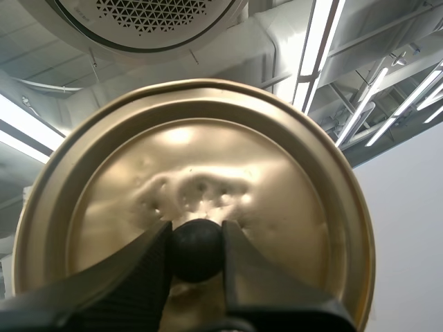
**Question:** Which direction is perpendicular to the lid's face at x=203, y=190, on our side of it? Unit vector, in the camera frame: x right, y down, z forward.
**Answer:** x=0.02, y=-0.19, z=-0.98

